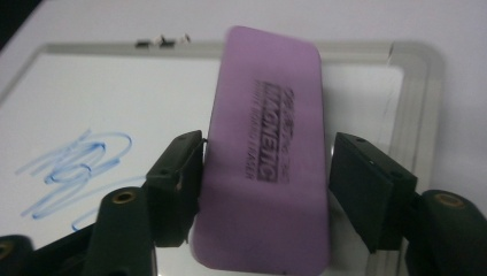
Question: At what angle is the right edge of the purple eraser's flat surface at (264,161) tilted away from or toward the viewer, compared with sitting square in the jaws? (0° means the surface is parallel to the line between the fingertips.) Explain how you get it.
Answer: Normal (right, down, forward): (0.12, -0.36, -0.92)
Line between the fingertips: (1.00, 0.01, 0.01)
Result: Away from the viewer by 7 degrees.

